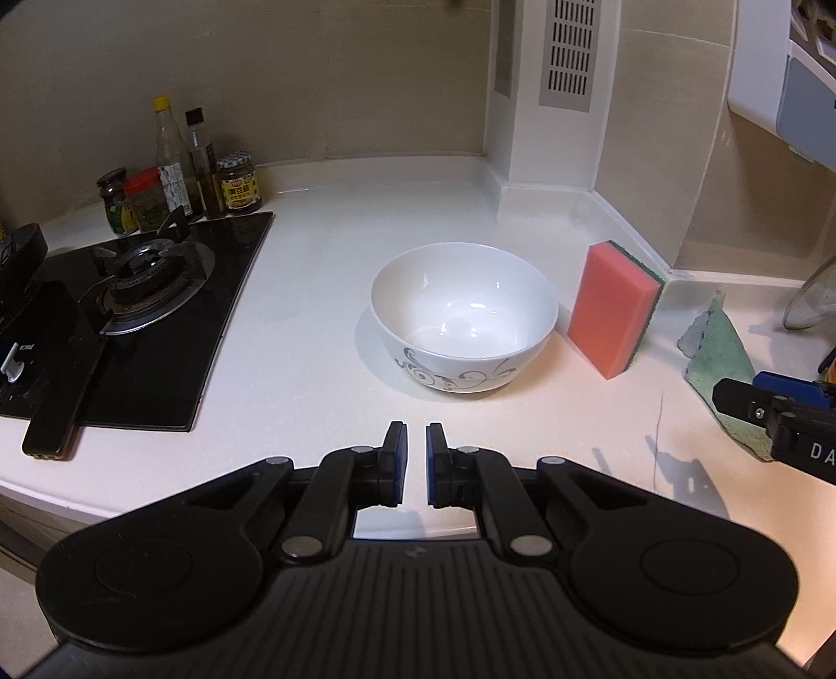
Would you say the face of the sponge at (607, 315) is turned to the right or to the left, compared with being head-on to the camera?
to the left
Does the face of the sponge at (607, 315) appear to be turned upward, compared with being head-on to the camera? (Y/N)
N
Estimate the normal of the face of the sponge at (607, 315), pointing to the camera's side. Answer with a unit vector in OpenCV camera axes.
[-0.91, 0.31, -0.27]
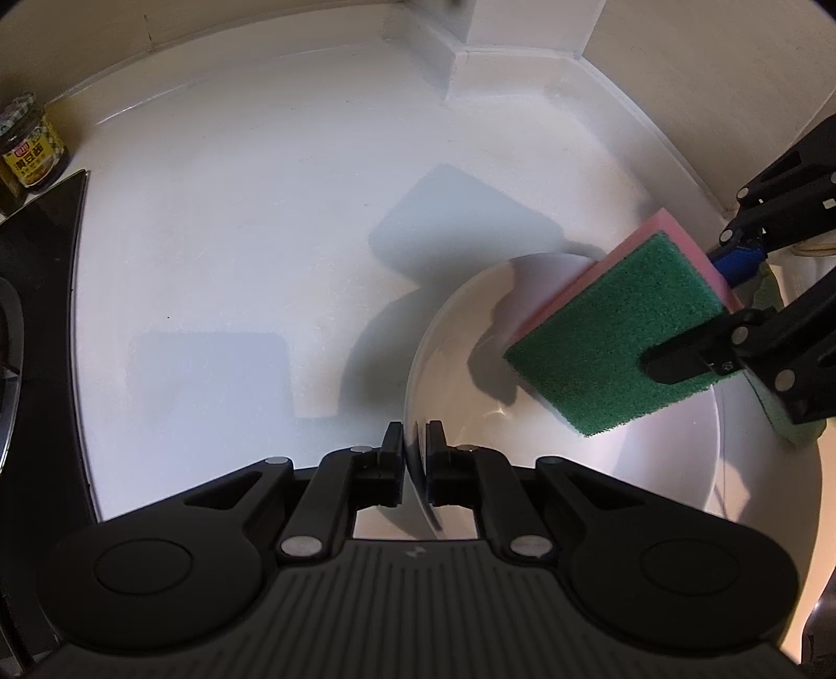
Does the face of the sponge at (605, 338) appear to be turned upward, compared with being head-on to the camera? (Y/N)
N
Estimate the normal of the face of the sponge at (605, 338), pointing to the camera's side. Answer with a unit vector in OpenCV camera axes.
[-0.60, 0.50, -0.62]
